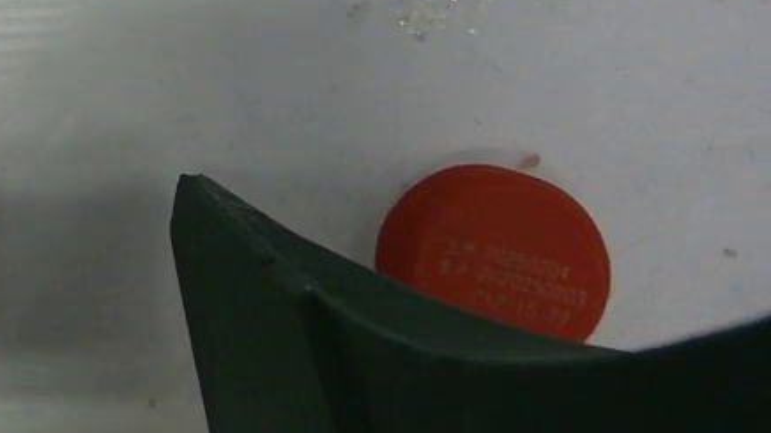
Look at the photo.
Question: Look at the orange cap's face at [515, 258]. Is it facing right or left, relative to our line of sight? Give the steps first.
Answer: Normal (right, down, forward): (0.33, 0.17, -0.93)
Result: Right

